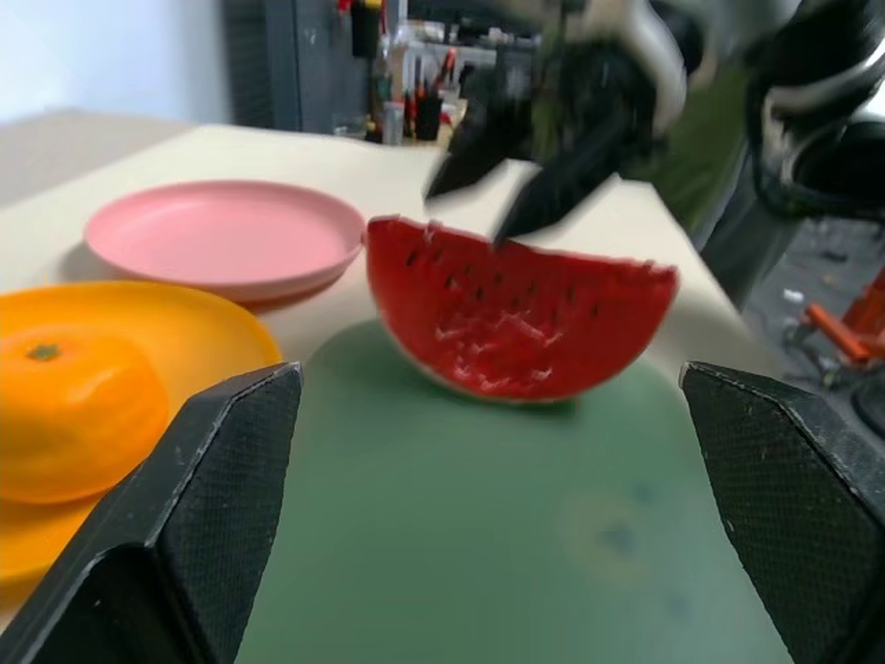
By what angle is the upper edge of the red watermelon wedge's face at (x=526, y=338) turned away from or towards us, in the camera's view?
Towards by 12 deg
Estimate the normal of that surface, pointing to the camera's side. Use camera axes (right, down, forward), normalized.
x=-0.18, y=0.19, z=-0.96
